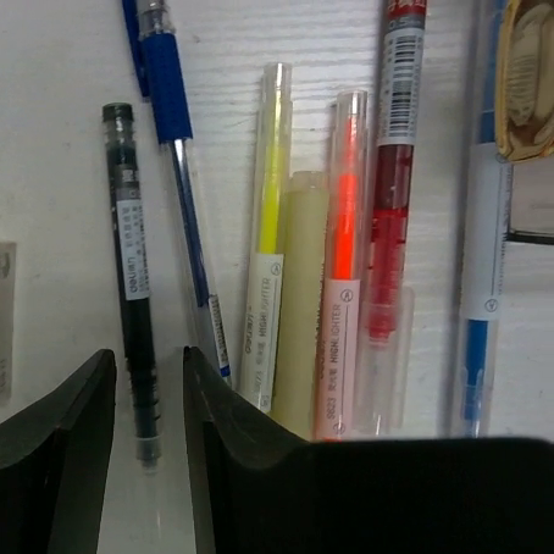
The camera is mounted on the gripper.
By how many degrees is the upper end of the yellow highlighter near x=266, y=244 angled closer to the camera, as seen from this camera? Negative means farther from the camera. 2
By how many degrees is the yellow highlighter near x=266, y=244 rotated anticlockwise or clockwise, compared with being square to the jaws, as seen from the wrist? clockwise by 4 degrees
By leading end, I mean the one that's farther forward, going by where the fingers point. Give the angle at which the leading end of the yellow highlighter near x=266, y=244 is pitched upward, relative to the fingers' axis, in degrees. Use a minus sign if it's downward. 48
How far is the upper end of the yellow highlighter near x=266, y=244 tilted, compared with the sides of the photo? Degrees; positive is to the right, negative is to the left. 3
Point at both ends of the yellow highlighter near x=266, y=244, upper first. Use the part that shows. x=277, y=64 and x=256, y=411
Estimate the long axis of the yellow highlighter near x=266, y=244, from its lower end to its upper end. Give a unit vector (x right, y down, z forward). x=0.06, y=-0.99, z=-0.09
